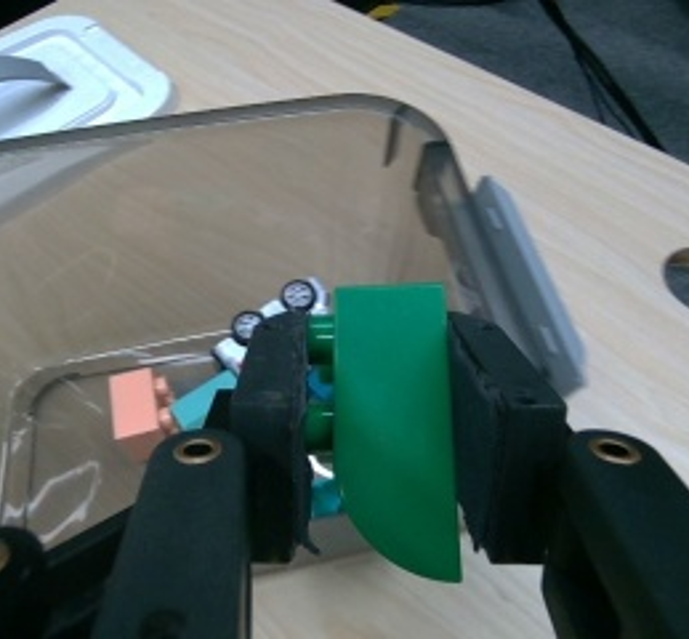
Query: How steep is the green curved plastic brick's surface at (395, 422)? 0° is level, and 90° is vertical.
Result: 17 degrees.
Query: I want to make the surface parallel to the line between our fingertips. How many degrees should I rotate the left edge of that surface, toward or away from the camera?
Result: Turn it 7 degrees toward the camera.
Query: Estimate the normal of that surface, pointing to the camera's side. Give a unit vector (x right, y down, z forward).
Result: x=-0.07, y=-0.28, z=-0.96
